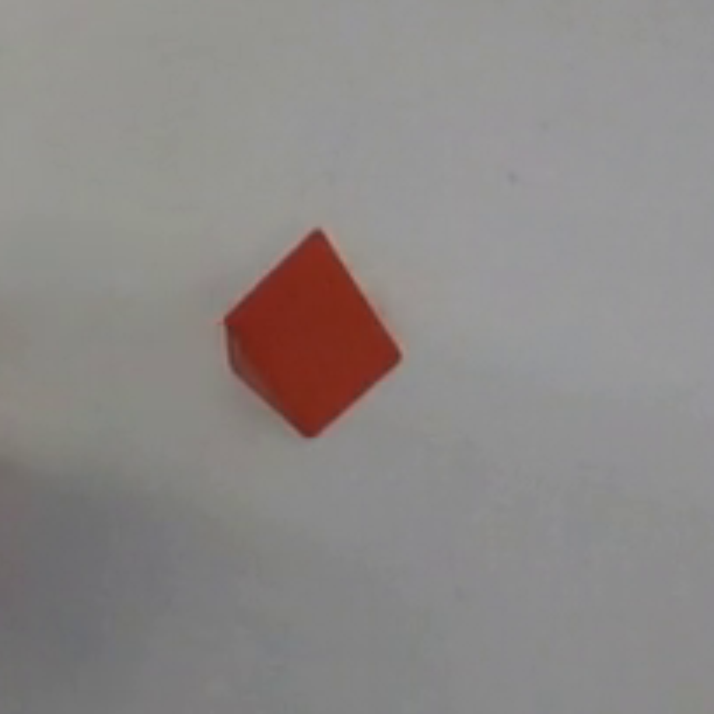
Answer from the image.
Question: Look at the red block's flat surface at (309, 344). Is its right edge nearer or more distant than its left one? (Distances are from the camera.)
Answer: More distant

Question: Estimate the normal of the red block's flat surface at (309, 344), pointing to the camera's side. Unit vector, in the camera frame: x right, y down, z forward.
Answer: [0.41, 0.12, -0.90]

